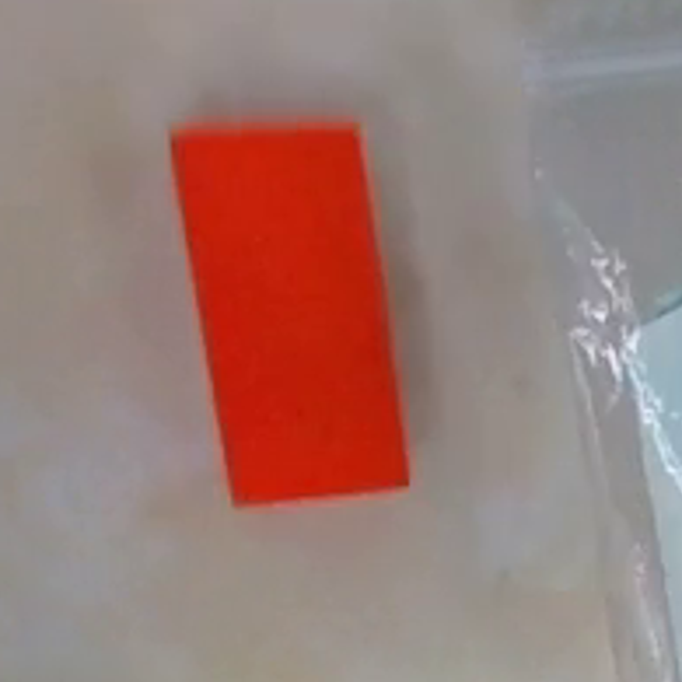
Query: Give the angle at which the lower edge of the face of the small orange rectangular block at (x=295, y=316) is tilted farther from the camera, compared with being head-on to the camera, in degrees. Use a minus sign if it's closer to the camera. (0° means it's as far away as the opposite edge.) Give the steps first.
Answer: Normal (right, down, forward): [0.10, -0.05, -0.99]
Result: -4
